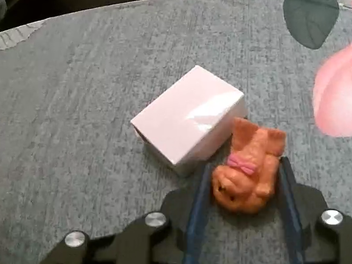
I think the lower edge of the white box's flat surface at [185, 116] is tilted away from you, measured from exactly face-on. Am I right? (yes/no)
no
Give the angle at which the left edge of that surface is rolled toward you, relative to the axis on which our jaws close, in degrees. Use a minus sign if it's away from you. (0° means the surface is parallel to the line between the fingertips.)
-4
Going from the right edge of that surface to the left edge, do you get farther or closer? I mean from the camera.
farther
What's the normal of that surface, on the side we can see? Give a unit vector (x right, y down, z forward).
(-0.27, -0.48, -0.83)
